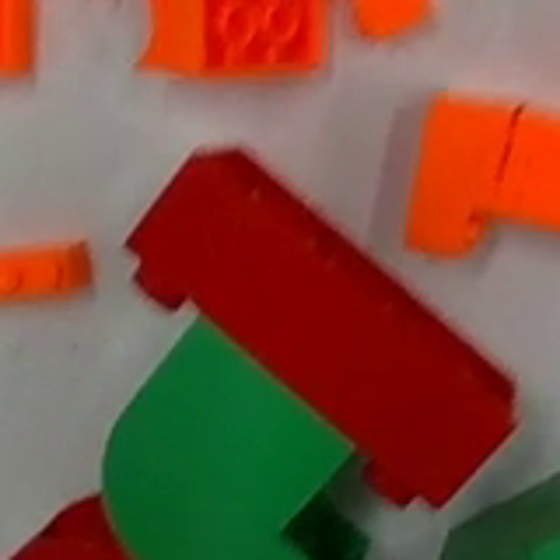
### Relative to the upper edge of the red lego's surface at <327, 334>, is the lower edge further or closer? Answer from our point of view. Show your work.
Normal (right, down, forward): (-0.20, 0.16, -0.97)
Result: further

